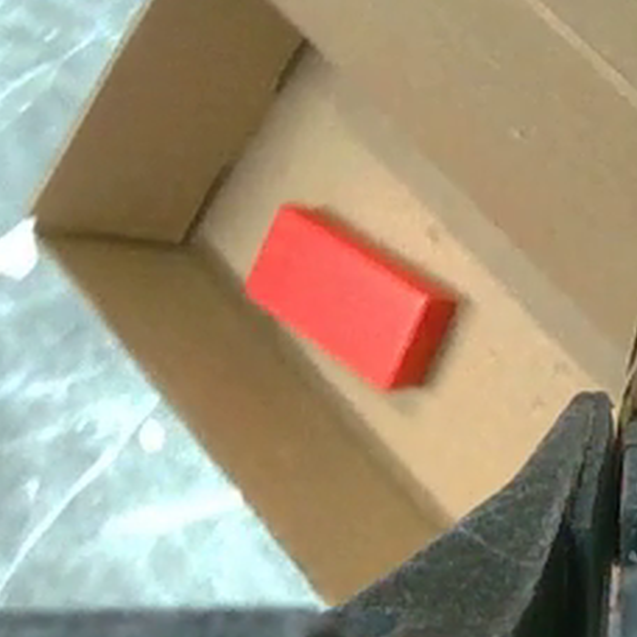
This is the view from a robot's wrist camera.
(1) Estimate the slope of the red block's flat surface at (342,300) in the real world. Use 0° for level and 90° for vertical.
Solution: 10°
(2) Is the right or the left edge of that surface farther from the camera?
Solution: Left
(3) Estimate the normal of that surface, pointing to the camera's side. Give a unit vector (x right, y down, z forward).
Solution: (-0.64, 0.05, -0.77)
